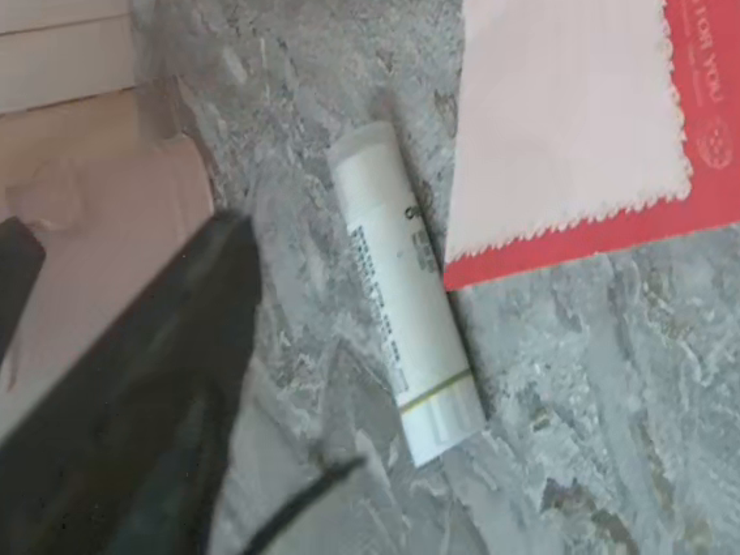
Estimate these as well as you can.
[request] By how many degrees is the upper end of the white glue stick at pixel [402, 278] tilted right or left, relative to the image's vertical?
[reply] left by 17 deg
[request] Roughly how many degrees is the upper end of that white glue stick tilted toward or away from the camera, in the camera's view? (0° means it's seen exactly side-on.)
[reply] away by 7 deg
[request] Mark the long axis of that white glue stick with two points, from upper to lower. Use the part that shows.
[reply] [357, 129] and [453, 447]
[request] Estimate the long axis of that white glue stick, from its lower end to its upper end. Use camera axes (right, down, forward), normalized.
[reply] [-0.36, -0.92, 0.13]
